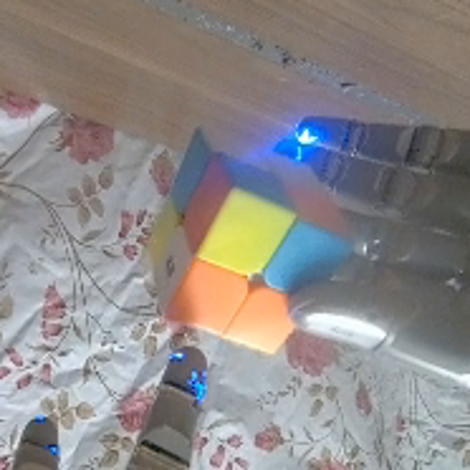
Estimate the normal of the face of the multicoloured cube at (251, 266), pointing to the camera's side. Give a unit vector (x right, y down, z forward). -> x=0.24, y=0.43, z=-0.87
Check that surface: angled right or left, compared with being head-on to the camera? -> right
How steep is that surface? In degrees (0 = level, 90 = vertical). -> 59°
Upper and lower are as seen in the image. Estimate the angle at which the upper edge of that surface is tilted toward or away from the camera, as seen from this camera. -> 29° toward
